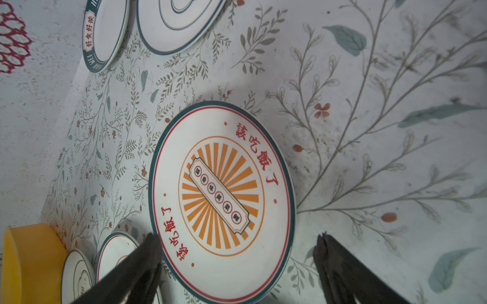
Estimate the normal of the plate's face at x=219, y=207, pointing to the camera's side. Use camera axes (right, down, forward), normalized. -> [-0.51, -0.01, -0.86]
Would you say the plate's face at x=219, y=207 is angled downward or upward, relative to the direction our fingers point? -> Upward.
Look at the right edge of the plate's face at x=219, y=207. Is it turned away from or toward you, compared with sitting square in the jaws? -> Toward me.
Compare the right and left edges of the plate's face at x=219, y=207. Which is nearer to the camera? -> The right edge.
